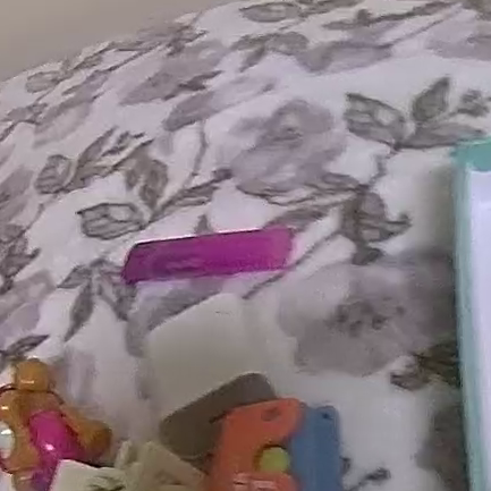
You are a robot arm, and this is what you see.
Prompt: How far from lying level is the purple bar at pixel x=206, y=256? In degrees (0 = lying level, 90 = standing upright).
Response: 1 degree

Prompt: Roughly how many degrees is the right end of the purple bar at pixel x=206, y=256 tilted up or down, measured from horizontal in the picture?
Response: 6 degrees up

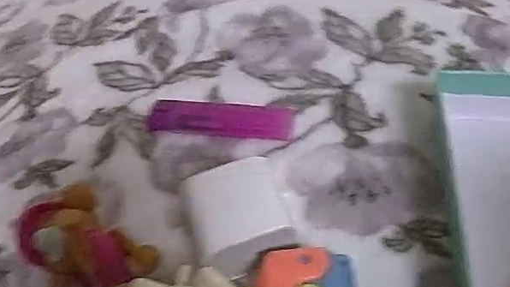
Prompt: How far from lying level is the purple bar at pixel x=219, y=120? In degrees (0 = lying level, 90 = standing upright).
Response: 1 degree

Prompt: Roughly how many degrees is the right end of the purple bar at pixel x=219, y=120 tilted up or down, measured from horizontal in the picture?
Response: 4 degrees down

